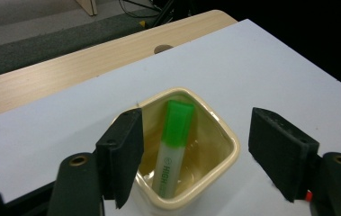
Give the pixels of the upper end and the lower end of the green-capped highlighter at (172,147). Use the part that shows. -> (181,102) and (161,197)
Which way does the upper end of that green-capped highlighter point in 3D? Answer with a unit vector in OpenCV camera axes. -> (0.18, -0.94, -0.29)
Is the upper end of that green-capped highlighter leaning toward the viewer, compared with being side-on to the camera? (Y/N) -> Y
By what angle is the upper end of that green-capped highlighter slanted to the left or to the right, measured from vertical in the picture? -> 12 degrees right
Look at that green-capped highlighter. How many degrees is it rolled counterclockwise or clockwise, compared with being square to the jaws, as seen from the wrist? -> 11 degrees CW
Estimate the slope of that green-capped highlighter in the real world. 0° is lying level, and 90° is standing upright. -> 52 degrees
